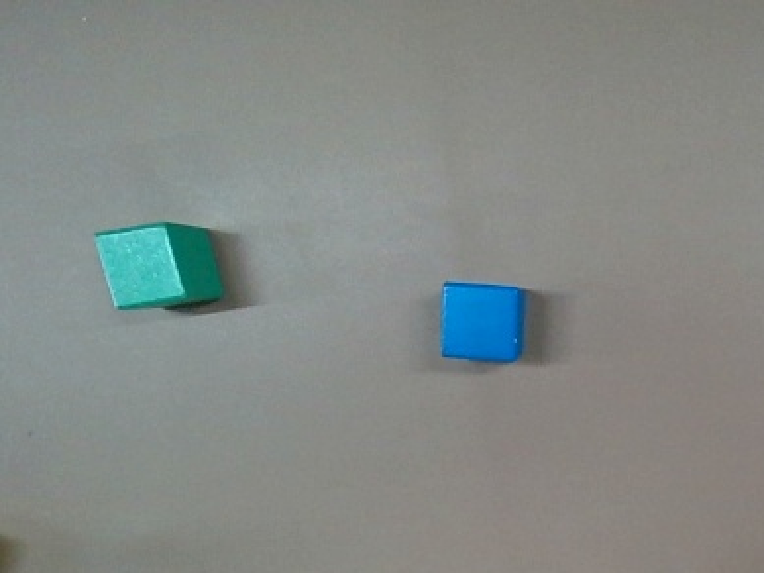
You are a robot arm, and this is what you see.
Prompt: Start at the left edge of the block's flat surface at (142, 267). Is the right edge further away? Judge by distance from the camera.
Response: no

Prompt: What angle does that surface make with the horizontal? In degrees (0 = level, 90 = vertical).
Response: 3°

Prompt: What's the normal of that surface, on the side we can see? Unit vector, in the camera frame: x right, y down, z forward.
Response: (-0.31, 0.03, -0.95)

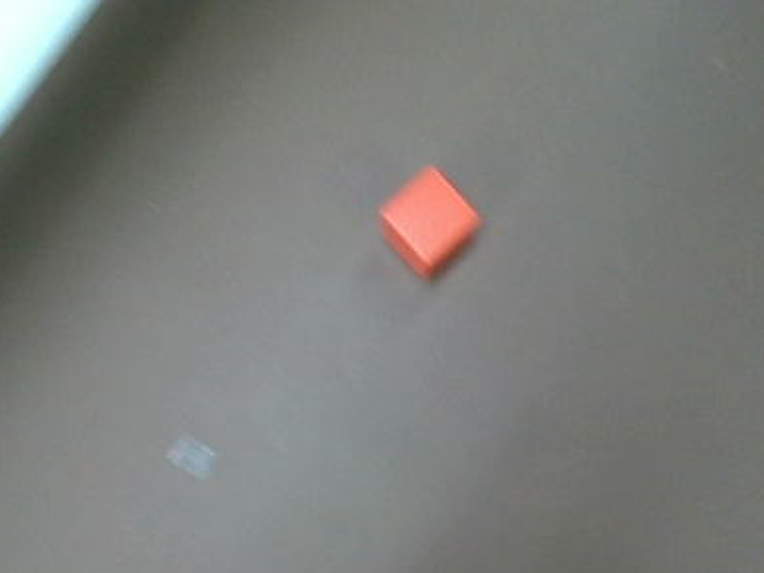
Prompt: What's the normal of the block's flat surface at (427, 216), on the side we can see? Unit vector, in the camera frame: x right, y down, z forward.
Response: (0.01, -0.18, -0.98)

